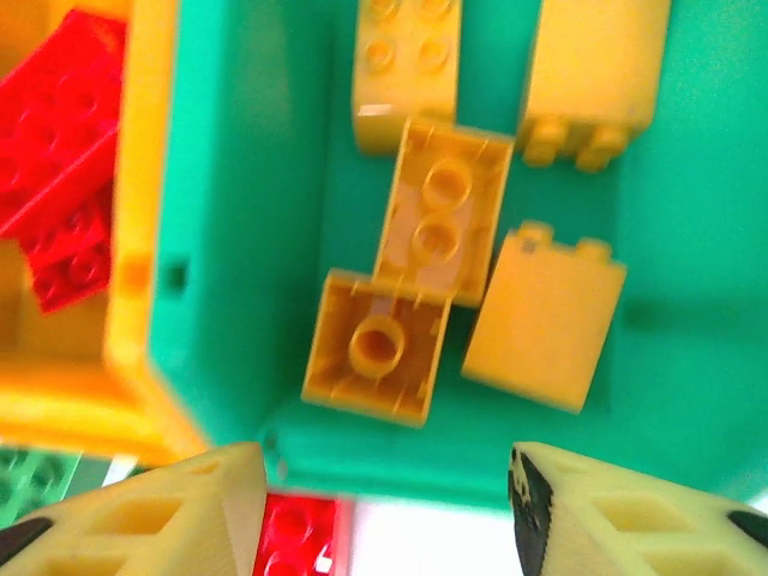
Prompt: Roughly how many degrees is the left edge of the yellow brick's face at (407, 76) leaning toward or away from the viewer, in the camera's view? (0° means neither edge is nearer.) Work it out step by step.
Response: Normal (right, down, forward): [-0.14, 0.03, -0.99]
Result: Away from the viewer by 6 degrees

